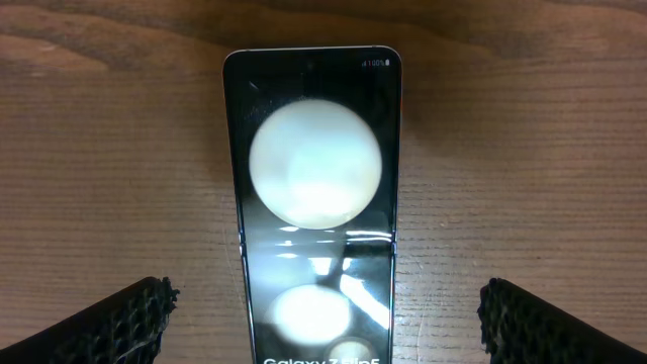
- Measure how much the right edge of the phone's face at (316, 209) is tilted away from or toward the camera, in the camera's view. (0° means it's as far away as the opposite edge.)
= 3° toward the camera
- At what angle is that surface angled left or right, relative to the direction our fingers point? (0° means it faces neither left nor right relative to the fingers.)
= 1° left
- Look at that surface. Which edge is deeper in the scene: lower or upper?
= the lower edge
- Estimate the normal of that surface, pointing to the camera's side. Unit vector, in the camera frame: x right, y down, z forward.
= [-0.03, 0.27, -0.96]
